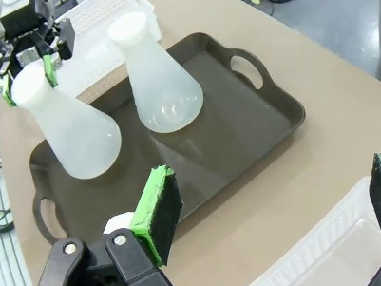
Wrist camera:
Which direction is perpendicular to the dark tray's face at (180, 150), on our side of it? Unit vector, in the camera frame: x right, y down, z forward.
(-0.34, -0.53, -0.78)
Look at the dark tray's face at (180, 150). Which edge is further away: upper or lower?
the upper edge
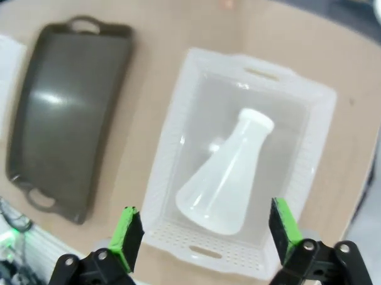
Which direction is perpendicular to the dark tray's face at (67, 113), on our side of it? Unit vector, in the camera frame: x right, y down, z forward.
(-0.20, 0.01, -0.98)
